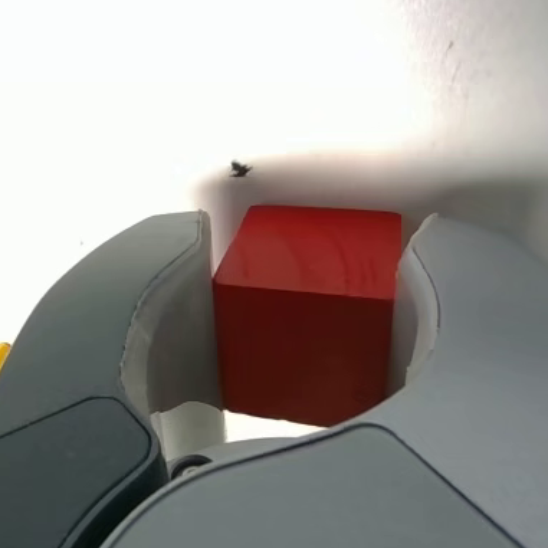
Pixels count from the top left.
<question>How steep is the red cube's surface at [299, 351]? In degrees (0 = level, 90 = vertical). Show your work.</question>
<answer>Normal (right, down, forward): x=-0.19, y=0.47, z=-0.86
Up: x=-0.21, y=0.55, z=-0.81
Result: 6 deg</answer>
